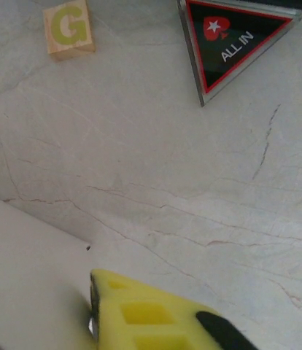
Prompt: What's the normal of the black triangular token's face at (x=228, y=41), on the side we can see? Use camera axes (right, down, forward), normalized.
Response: (0.03, -0.01, -1.00)

